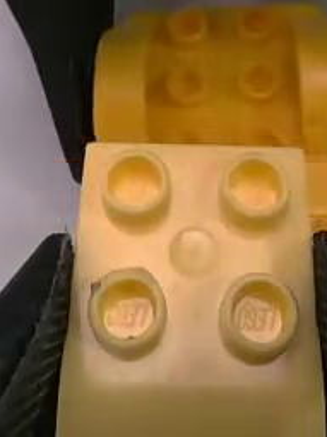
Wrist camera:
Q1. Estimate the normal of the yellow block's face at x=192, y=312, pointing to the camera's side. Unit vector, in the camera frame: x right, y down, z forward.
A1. x=-0.09, y=-0.32, z=-0.94

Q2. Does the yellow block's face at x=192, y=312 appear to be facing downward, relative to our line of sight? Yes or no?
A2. no

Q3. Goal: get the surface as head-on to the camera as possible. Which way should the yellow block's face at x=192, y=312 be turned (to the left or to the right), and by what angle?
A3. turn it to the right by 3°

